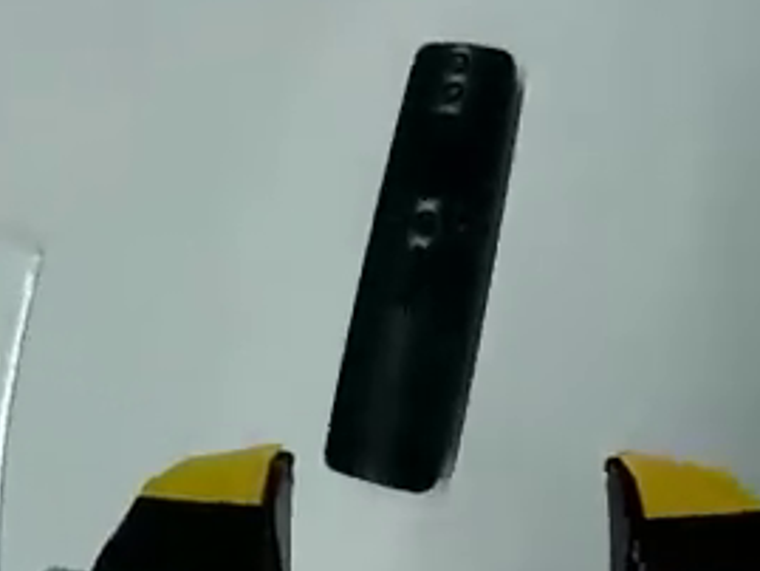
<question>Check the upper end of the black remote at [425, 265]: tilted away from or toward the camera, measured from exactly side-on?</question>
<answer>away</answer>
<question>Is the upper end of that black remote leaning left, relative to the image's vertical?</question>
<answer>no</answer>
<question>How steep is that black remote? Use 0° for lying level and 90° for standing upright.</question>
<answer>1 degree</answer>
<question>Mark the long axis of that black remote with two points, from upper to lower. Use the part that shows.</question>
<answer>[470, 44] and [380, 485]</answer>
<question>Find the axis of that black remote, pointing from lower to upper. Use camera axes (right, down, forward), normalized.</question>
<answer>(0.21, -0.97, 0.08)</answer>
